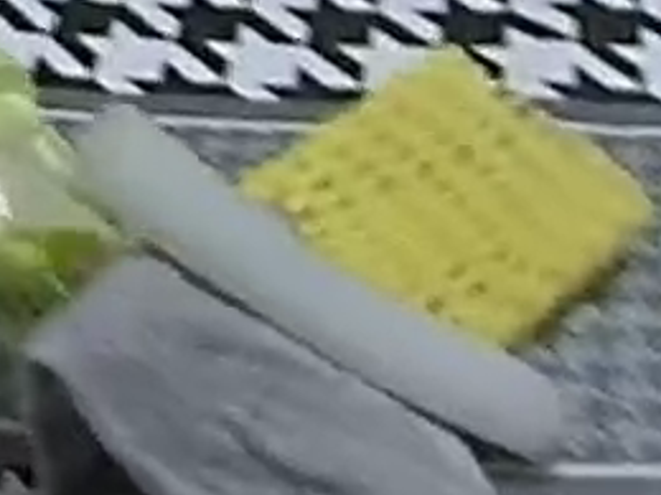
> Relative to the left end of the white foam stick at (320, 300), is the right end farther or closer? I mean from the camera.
Farther
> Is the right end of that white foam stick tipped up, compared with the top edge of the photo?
No
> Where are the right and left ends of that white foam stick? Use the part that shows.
(569, 445) and (75, 143)
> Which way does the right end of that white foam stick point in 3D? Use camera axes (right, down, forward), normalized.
x=0.81, y=0.53, z=0.26
